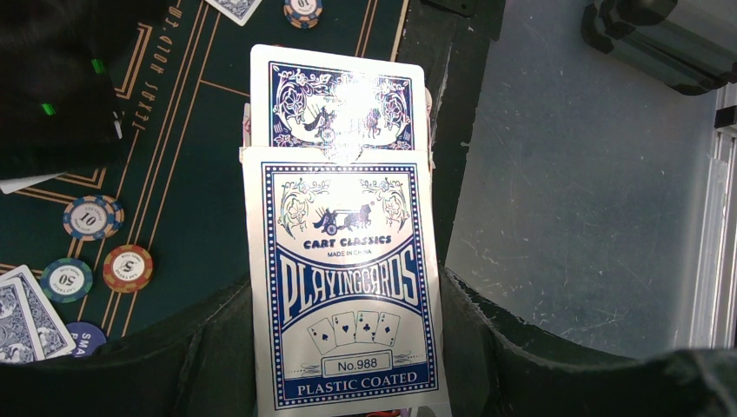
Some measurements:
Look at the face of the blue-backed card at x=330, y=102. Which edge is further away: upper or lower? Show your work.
Normal (right, down, forward): [0.31, -0.14, -0.94]
Result: The upper edge.
